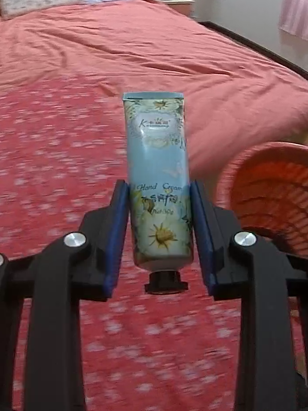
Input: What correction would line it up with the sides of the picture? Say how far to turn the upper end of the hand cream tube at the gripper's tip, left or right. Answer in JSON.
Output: {"turn": "right", "degrees": 4}
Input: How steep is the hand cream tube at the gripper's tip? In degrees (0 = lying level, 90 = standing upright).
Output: 19°.
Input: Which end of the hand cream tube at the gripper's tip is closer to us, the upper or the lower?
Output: The lower end.
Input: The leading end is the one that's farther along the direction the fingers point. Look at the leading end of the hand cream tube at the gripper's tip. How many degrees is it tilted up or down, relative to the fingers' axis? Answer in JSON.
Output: {"direction": "up", "degrees": 41}
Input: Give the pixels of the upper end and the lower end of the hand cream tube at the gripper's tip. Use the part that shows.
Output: (152,91) and (165,293)
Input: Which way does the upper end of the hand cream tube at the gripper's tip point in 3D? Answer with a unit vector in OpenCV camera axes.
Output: [-0.05, -0.96, 0.29]
